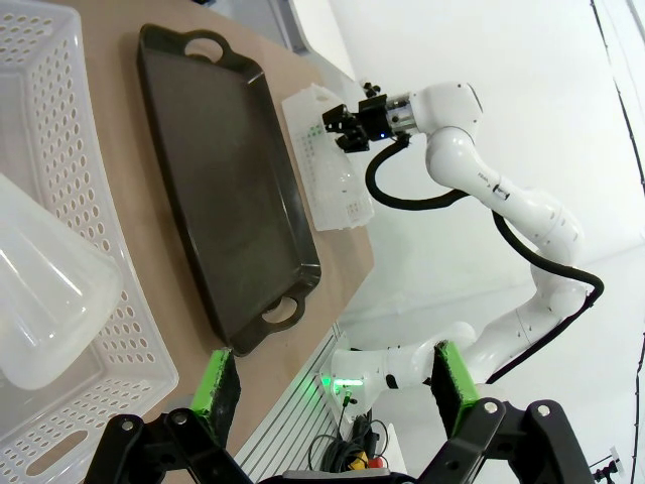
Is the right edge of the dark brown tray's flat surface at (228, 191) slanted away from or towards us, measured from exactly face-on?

Away

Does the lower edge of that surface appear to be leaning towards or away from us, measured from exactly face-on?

Towards

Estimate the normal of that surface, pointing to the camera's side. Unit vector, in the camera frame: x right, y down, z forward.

[0.90, -0.20, -0.39]

